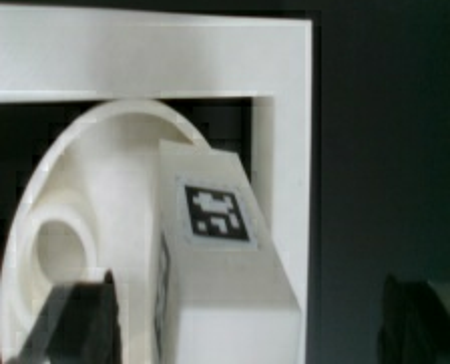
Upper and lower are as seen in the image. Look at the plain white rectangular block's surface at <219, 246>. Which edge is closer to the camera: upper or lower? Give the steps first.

Normal (right, down, forward): (0.17, -0.91, -0.39)
Result: Lower.

